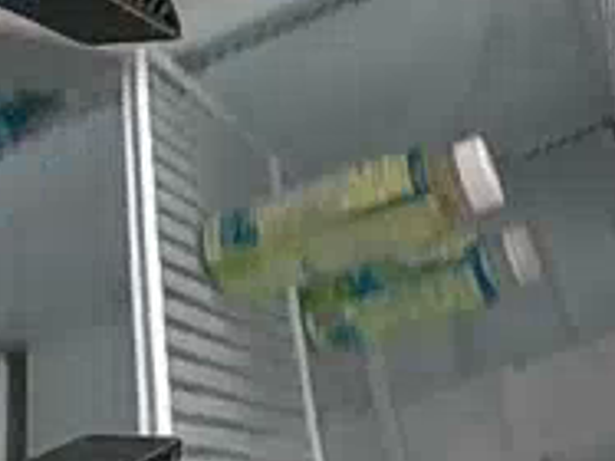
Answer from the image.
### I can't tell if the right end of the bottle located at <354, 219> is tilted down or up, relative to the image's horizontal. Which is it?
Up

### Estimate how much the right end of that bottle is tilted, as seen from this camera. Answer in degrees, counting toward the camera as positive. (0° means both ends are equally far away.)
15

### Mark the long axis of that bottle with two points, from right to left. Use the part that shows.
<497, 174> and <206, 267>

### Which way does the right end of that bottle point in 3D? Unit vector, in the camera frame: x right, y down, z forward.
x=0.90, y=-0.29, z=-0.31

